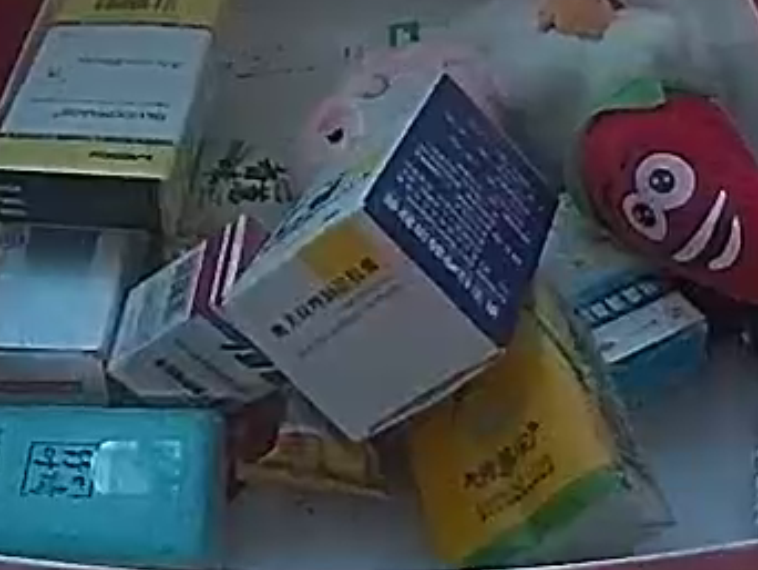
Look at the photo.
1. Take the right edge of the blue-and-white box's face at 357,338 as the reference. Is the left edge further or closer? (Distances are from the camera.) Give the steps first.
Normal (right, down, forward): x=-0.26, y=0.51, z=-0.82
Result: Further.
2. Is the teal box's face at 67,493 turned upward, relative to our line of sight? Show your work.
Normal (right, down, forward): x=-0.02, y=-0.71, z=-0.70
Result: Yep.
